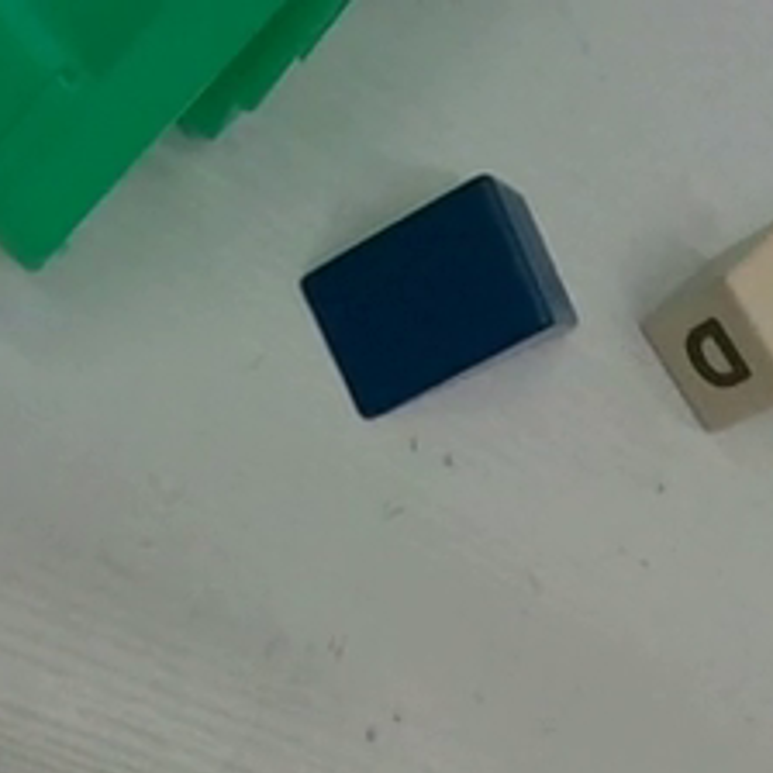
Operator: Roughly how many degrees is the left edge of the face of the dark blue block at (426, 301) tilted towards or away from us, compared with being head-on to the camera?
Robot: 9° away
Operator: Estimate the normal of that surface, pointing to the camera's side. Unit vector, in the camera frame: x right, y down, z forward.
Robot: x=-0.19, y=0.04, z=-0.98
